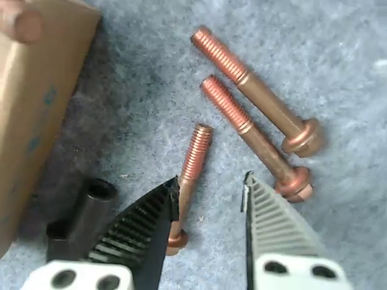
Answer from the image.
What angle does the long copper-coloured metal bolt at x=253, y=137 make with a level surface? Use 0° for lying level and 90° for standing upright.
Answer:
1°.
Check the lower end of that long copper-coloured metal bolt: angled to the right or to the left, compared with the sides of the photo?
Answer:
To the right.
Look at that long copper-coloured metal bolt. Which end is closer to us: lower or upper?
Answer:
The upper end.
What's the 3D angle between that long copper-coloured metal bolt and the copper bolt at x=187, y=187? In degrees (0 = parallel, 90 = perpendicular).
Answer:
53°.
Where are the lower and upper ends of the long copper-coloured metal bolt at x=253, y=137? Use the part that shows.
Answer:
x=305, y=199 and x=205, y=79
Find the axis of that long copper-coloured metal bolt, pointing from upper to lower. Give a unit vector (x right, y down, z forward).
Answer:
(0.65, 0.72, 0.23)
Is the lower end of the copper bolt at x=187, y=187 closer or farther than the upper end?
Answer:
Farther.
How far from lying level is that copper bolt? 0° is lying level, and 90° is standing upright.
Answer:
0°.
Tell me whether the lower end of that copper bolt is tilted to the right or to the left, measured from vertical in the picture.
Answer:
To the left.
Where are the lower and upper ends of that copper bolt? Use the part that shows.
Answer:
x=172, y=256 and x=202, y=124
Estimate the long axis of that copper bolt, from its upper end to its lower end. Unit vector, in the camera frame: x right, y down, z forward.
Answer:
(-0.20, 0.90, 0.38)
